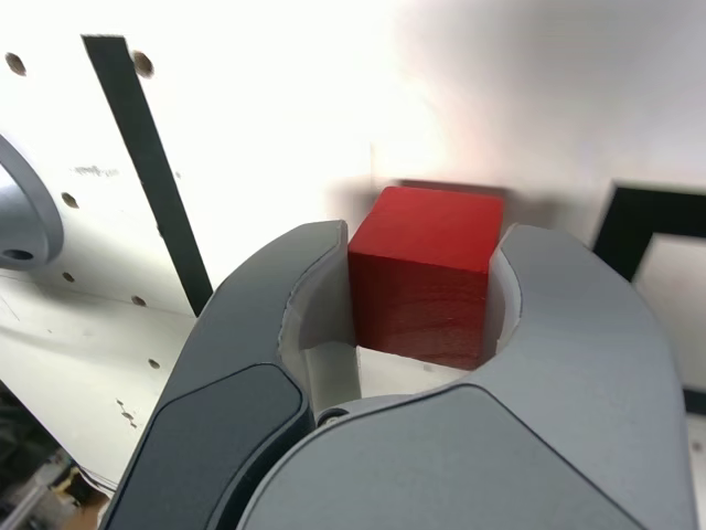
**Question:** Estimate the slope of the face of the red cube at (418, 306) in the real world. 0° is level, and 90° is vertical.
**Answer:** 5 deg.

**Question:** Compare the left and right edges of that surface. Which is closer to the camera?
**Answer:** Right.

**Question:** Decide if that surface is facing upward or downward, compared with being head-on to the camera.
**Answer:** Down.

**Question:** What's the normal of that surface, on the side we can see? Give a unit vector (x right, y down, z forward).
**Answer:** [-0.28, 0.54, -0.79]

